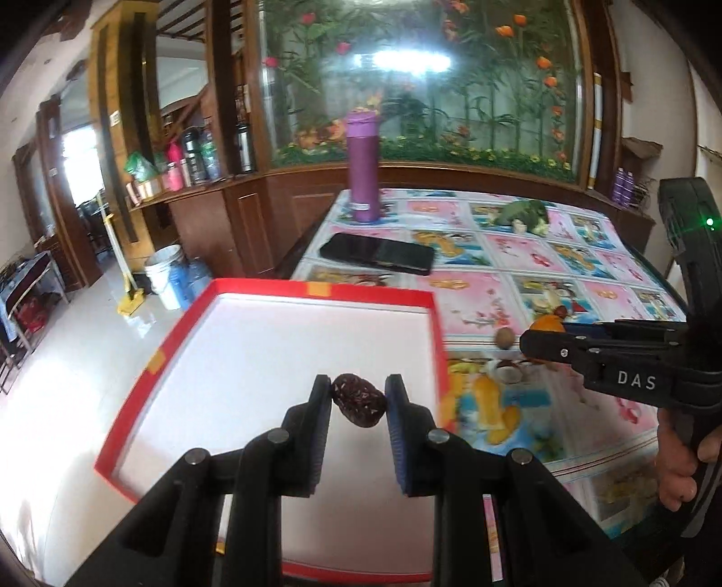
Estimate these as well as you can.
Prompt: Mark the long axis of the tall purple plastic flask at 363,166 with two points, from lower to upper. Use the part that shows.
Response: 365,222 and 361,112

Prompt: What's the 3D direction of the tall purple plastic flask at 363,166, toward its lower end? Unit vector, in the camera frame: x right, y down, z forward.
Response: [0.04, 0.81, 0.58]

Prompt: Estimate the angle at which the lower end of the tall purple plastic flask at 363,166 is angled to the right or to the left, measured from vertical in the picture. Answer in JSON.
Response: {"direction": "right", "degrees": 2}

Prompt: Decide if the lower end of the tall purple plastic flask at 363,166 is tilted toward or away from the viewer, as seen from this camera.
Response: Away

